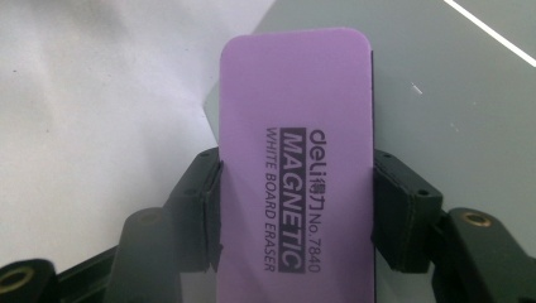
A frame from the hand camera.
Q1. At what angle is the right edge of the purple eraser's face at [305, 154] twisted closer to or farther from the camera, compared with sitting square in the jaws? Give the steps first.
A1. Normal (right, down, forward): [-0.14, -0.07, -0.99]
Line between the fingertips: [1.00, 0.01, 0.01]
Result: 9° closer.

